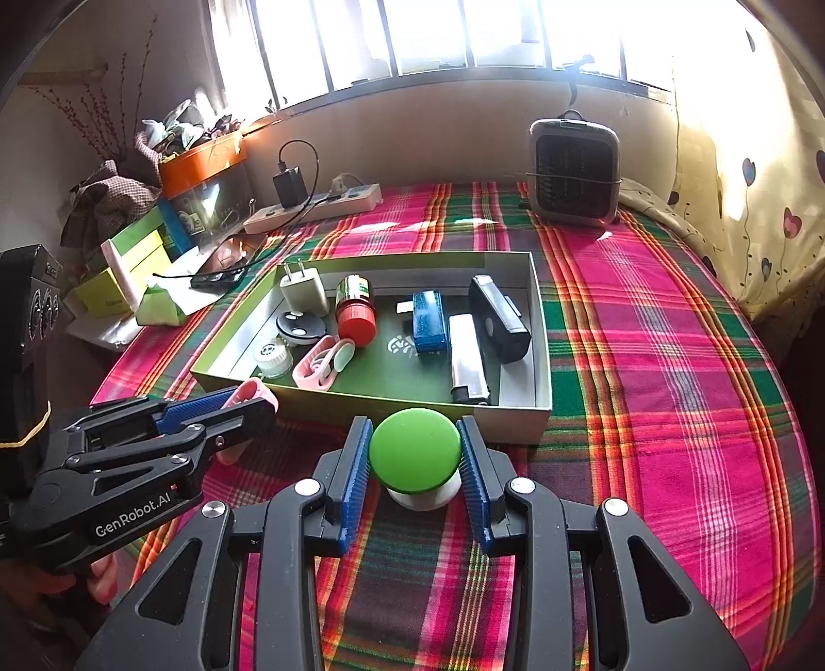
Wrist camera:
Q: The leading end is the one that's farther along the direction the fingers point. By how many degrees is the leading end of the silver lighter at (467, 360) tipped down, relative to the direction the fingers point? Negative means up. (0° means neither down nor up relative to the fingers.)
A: -30
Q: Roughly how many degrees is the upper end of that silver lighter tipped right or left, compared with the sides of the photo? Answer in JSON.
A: {"direction": "left", "degrees": 6}
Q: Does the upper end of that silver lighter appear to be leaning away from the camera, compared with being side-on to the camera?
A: Yes.
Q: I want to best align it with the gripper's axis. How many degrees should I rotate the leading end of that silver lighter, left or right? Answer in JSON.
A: {"turn": "left", "degrees": 3}
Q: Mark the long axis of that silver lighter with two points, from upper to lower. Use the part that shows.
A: (461, 314) and (471, 406)
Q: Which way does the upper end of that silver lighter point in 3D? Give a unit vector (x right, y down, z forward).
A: (0.04, -0.68, 0.73)
